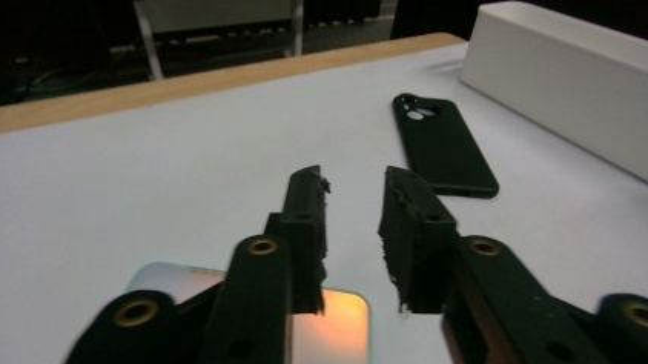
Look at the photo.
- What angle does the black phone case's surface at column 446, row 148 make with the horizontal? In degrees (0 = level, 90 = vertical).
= 1°
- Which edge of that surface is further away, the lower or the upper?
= Upper
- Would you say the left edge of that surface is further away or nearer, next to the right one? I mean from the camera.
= Nearer
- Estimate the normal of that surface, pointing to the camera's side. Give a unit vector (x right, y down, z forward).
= [0.09, -0.73, -0.68]
